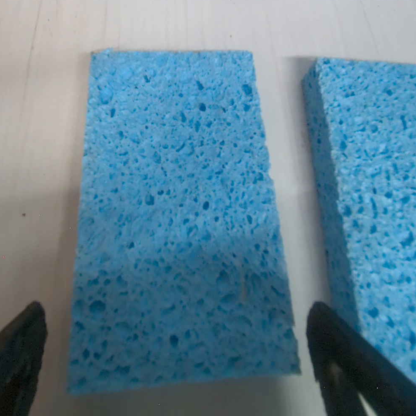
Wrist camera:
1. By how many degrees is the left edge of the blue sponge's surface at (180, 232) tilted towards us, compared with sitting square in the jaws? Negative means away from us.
3
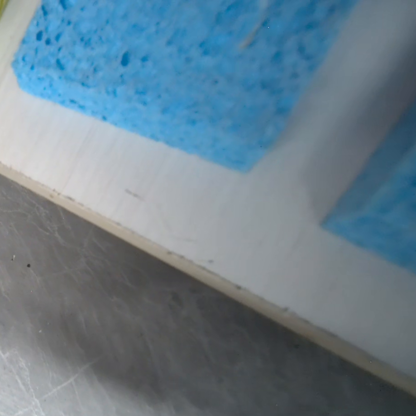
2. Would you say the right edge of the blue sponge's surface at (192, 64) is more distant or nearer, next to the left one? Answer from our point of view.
more distant
